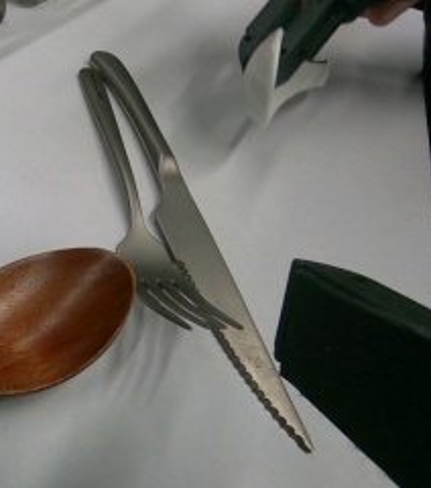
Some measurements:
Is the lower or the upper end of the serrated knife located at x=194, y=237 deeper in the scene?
The upper end.
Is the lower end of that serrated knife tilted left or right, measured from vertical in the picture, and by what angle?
Right by 24 deg.
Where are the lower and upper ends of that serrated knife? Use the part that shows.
x=291, y=454 and x=108, y=46
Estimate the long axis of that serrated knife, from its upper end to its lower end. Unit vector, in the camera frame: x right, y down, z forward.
(0.34, 0.77, -0.53)
